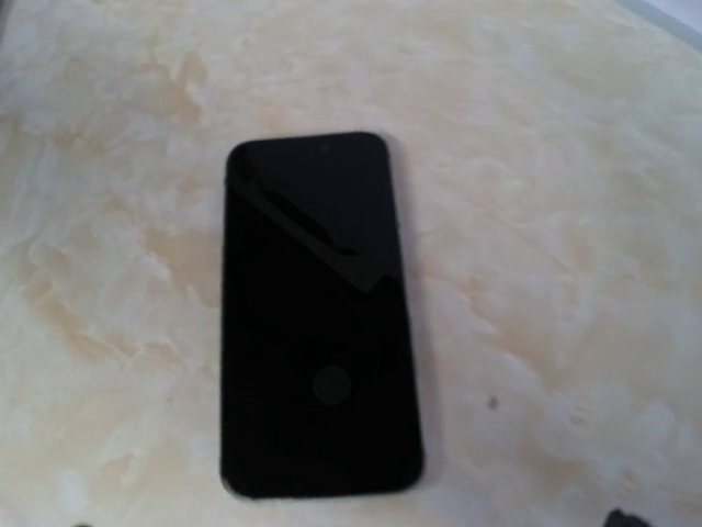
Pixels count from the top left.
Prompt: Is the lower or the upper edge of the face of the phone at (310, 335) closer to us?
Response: Lower.

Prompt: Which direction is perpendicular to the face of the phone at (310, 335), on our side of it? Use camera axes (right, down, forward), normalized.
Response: x=-0.04, y=-0.42, z=-0.91

